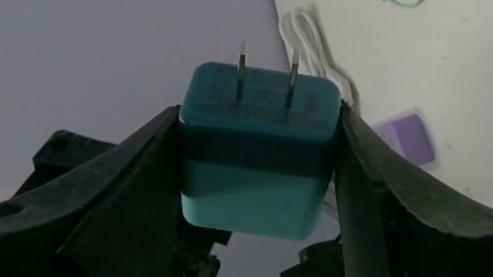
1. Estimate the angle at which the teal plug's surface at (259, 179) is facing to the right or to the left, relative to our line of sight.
left by 8°
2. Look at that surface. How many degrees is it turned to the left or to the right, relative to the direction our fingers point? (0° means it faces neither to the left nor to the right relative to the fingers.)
left by 3°
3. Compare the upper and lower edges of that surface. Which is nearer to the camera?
upper
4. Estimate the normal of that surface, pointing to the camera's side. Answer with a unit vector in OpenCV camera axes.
[-0.11, 0.72, -0.68]
